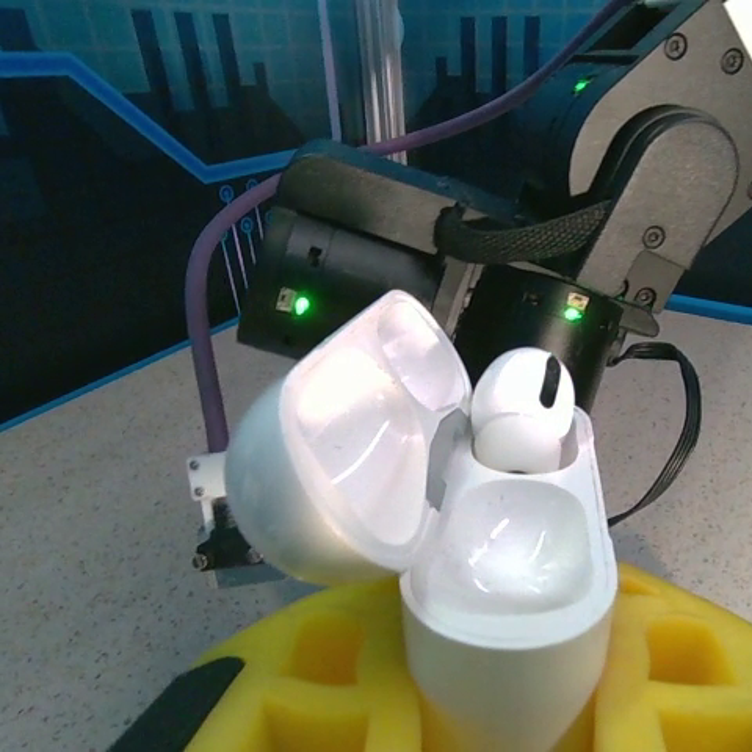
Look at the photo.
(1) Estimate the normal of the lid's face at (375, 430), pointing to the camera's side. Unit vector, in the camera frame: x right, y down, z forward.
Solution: (0.75, -0.49, -0.44)
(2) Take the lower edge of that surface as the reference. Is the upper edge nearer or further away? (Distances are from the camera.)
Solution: further away
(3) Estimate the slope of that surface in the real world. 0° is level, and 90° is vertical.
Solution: 55°
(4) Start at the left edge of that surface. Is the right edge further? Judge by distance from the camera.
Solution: yep
